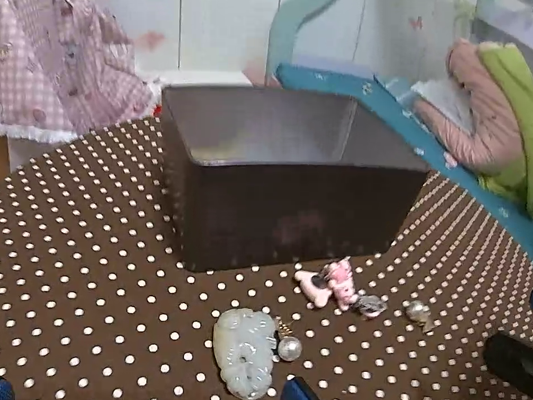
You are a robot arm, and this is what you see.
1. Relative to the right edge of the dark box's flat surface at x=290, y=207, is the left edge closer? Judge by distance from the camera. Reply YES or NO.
YES
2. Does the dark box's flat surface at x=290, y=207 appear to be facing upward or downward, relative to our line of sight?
downward
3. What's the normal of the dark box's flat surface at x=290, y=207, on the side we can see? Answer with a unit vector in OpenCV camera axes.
[0.33, 0.63, -0.71]
